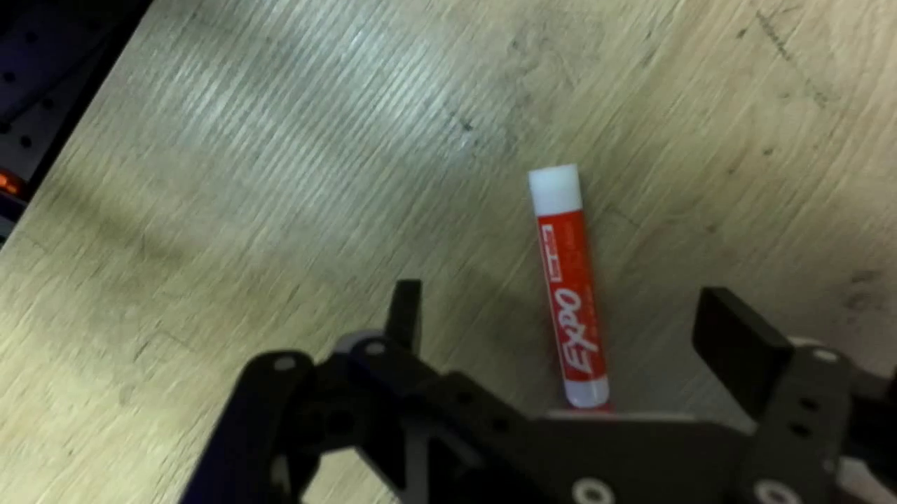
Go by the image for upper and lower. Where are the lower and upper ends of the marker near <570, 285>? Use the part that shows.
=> <589, 409> and <551, 167>
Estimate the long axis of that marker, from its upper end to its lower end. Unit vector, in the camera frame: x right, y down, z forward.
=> x=0.18, y=0.98, z=0.11
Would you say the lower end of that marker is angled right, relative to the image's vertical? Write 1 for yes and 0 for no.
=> 1
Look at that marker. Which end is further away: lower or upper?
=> Lower
